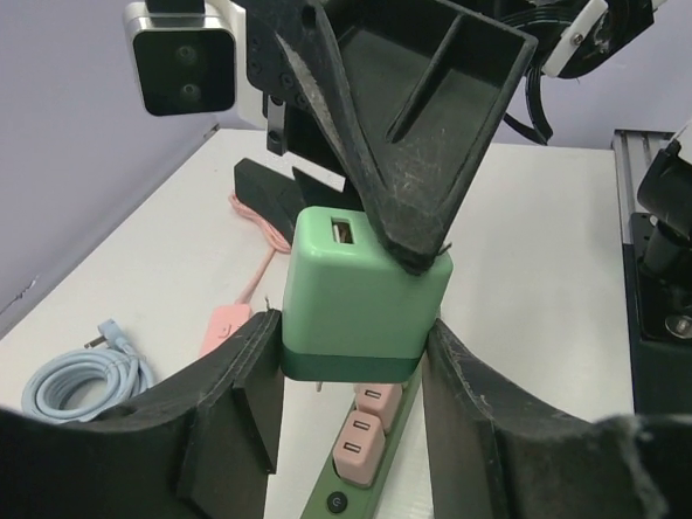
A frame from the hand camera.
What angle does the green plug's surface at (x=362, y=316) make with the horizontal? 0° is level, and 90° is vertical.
79°

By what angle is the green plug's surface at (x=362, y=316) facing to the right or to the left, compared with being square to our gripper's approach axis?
7° to the right

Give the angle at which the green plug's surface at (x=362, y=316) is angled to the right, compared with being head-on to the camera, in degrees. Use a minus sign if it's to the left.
6

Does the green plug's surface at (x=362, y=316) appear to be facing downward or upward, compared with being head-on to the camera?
downward

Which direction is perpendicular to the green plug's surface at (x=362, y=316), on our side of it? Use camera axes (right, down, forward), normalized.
[0.05, 0.52, -0.85]

